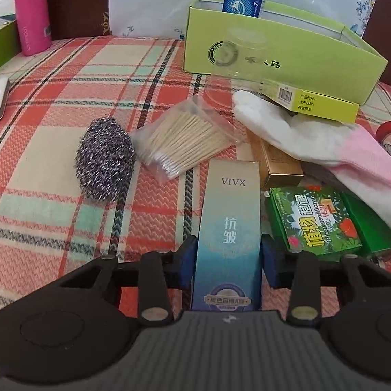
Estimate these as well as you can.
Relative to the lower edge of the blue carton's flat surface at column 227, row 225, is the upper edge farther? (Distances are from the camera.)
yep

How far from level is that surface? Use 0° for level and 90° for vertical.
10°

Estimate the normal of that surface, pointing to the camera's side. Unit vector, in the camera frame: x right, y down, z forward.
(-0.09, -0.56, -0.82)

